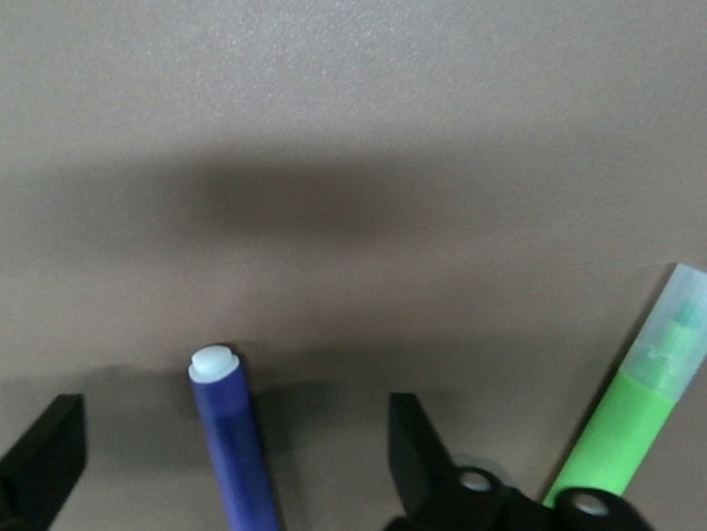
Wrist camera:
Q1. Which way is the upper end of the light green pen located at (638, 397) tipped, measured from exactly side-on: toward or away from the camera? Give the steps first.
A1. Ends: upper (703, 271); lower (573, 523)
Axis, lower to upper (right, down, forward): (0.34, -0.91, -0.24)
Result: Toward.

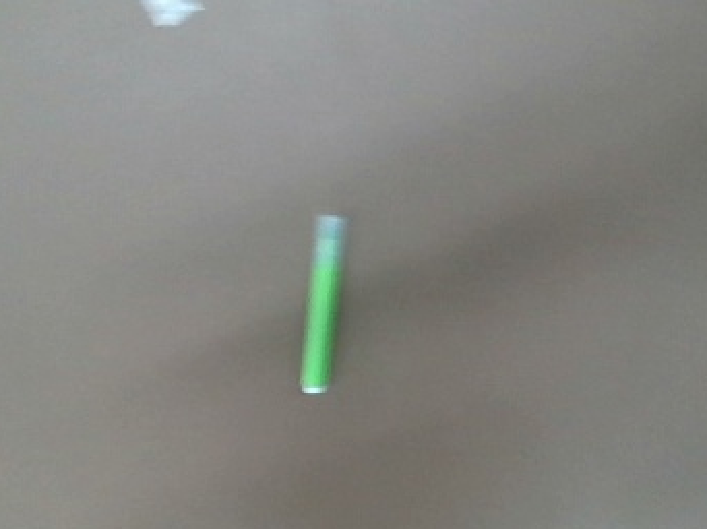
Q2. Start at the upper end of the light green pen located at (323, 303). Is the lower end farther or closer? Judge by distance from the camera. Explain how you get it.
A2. Ends: lower (313, 392); upper (333, 215)
Axis, upper to lower (right, down, forward): (-0.12, 0.96, 0.27)
Result: Farther.

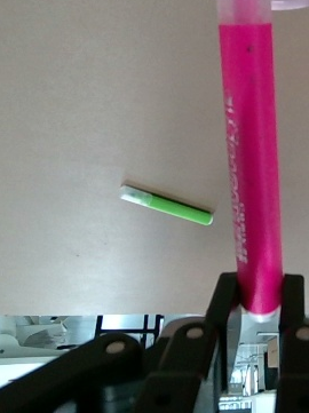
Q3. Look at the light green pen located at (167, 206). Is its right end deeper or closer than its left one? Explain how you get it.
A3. Ends: right (212, 220); left (119, 191)
Axis, left to right (right, down, forward): (0.85, 0.28, 0.45)
Result: Deeper.

